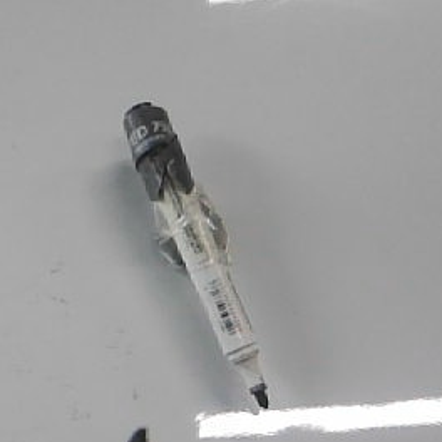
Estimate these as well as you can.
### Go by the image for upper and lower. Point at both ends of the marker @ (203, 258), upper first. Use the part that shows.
(138, 104) and (266, 407)

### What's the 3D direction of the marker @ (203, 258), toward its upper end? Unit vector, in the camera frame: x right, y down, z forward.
[-0.39, -0.90, 0.16]

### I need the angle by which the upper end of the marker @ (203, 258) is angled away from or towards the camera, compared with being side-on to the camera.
8 deg away from the camera

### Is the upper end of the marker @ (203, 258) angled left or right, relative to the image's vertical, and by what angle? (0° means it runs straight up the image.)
23 deg left

